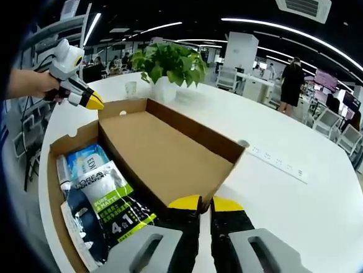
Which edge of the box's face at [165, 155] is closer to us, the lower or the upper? Lower.
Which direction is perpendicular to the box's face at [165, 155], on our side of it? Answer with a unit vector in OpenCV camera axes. x=0.11, y=-0.85, z=-0.51
